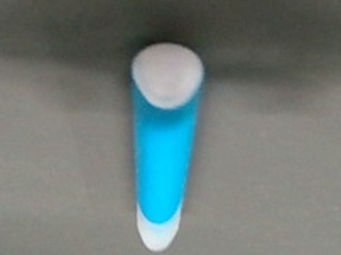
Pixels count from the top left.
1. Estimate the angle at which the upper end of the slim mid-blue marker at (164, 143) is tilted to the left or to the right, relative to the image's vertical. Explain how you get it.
Ends: upper (172, 43); lower (155, 250)
Result: right by 5 degrees
